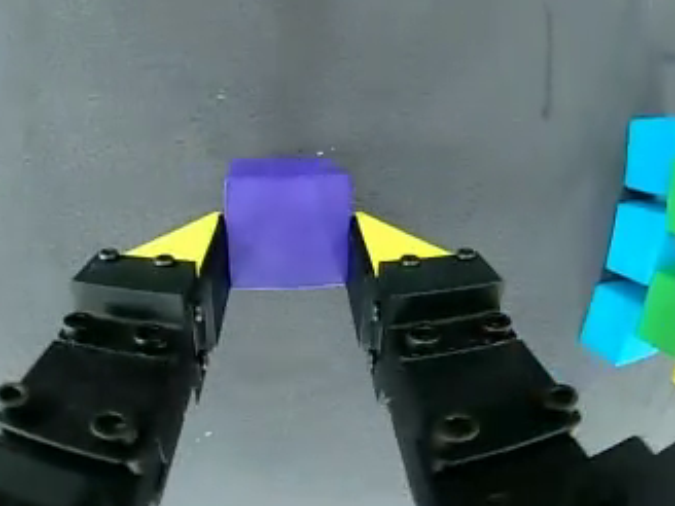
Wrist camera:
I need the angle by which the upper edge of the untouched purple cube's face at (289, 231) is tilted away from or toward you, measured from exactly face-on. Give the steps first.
Normal (right, down, forward): [0.11, 0.36, -0.93]
Result: 18° toward.
